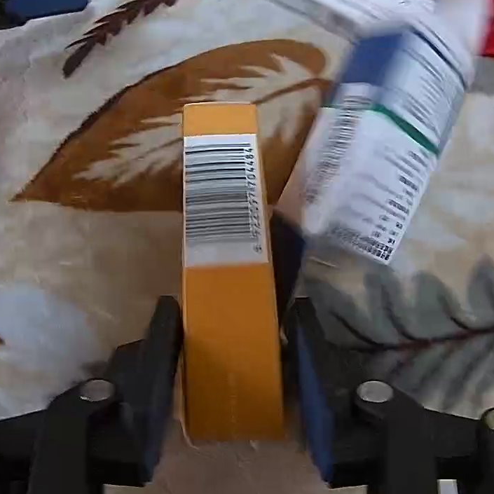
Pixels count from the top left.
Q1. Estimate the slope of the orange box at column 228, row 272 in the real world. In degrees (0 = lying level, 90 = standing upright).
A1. 4°

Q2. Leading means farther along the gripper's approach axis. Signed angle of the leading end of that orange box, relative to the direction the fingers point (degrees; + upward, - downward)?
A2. 48

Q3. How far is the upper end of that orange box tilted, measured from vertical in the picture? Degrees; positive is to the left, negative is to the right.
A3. 2

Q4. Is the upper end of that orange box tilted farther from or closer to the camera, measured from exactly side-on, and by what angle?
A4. farther by 20°

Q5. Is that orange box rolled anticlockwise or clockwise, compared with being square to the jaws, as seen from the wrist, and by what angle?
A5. anticlockwise by 3°

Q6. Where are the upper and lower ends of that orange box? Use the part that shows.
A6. column 221, row 101 and column 235, row 442

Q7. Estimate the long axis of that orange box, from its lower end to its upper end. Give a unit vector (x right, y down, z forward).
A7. (-0.05, -0.94, 0.34)

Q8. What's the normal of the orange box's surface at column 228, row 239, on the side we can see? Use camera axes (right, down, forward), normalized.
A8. (0.03, -0.36, -0.93)

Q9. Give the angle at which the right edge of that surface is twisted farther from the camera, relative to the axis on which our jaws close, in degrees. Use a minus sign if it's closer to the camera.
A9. -1

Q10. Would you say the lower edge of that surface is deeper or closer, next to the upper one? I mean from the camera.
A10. closer

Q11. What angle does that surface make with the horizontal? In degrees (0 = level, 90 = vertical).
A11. 10°

